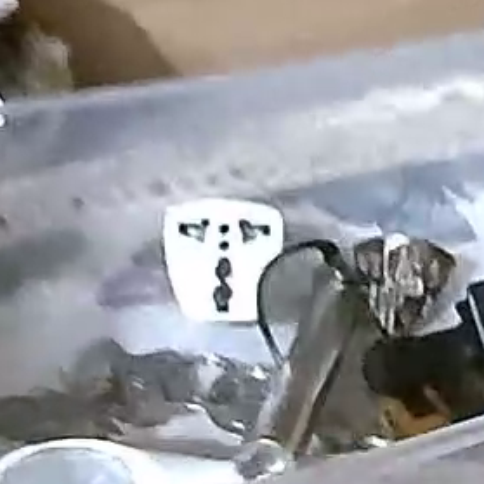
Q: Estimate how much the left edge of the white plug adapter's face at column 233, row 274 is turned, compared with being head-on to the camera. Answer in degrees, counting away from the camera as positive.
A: 2
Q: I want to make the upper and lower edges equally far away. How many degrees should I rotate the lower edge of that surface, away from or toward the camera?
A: 0 degrees.
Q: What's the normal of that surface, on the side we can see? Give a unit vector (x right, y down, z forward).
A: x=-0.03, y=-0.03, z=-1.00
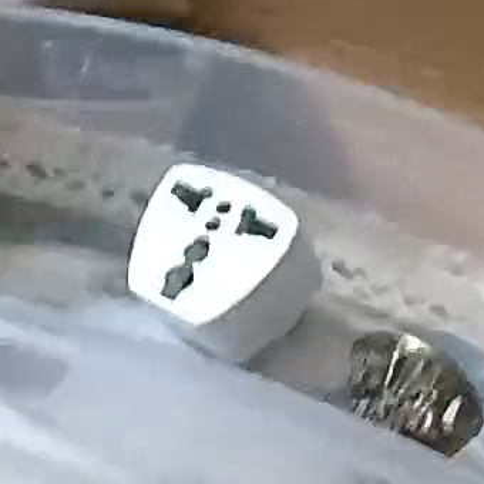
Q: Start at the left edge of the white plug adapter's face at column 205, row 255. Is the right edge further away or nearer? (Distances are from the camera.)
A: Nearer.
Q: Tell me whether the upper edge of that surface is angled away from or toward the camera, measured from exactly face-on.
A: Away from the camera.
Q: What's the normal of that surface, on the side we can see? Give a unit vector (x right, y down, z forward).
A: x=-0.27, y=-0.40, z=-0.87
